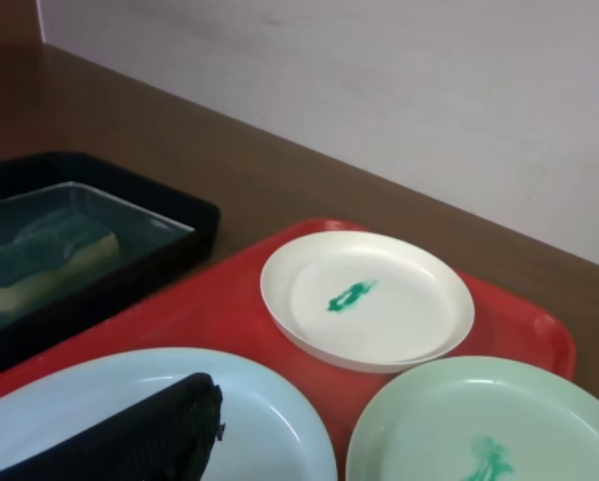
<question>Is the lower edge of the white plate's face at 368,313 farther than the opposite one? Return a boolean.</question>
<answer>false</answer>
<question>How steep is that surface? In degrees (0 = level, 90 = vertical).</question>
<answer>3 deg</answer>
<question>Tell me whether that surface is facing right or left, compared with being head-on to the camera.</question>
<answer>right</answer>
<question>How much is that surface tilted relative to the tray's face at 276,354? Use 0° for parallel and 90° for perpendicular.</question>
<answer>2 deg</answer>
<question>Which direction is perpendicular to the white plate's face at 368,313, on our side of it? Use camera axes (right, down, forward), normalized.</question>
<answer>(0.12, -0.83, -0.55)</answer>
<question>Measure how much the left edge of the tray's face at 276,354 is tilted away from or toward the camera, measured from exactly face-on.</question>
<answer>6 deg toward</answer>
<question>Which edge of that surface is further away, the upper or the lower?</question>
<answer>upper</answer>
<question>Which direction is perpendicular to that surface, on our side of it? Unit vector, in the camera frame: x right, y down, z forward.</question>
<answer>(0.12, -0.85, -0.52)</answer>
